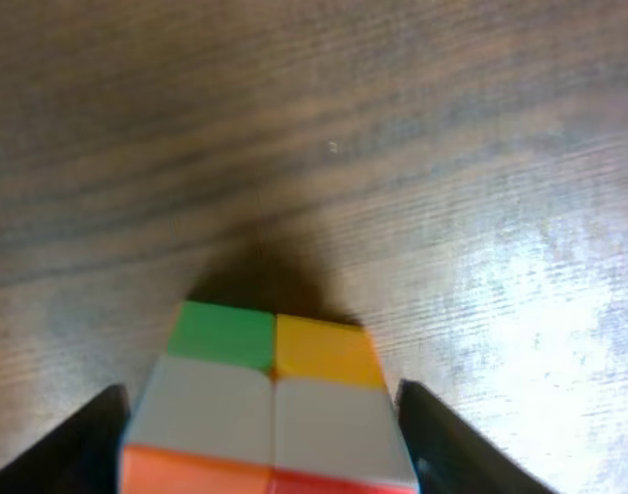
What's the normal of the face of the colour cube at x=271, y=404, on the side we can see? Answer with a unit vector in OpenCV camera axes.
(0.19, -0.94, -0.29)
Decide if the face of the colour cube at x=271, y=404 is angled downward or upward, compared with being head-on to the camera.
up
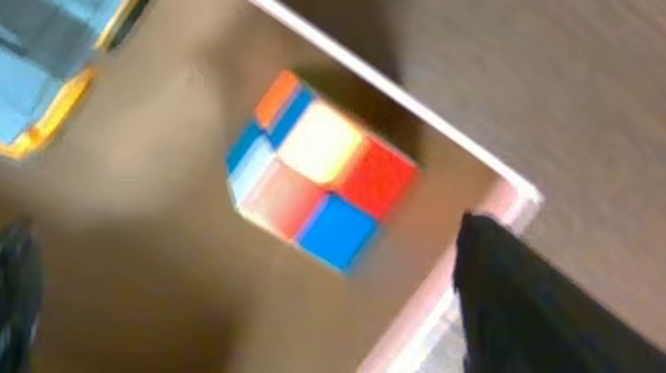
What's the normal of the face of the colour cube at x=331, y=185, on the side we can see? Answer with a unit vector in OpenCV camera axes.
(0.22, 0.36, -0.91)
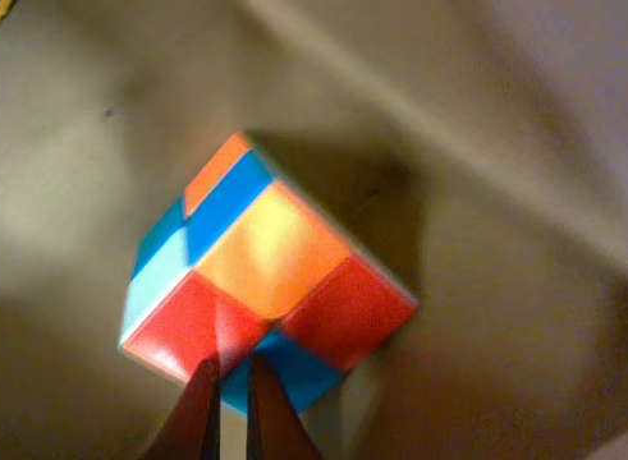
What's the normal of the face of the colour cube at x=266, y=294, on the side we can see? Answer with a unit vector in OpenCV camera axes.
(0.28, 0.32, -0.90)
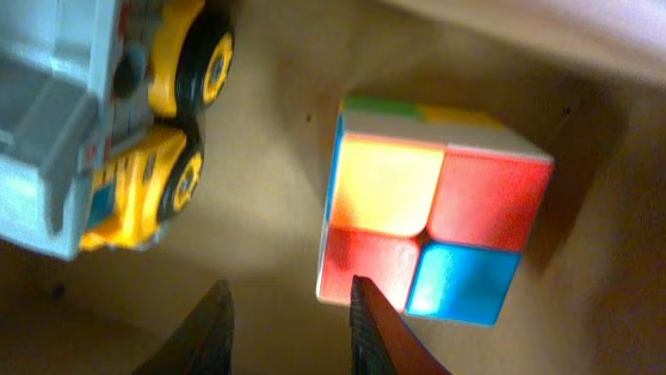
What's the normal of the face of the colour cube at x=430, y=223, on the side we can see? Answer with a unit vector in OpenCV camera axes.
(0.05, 0.37, -0.93)
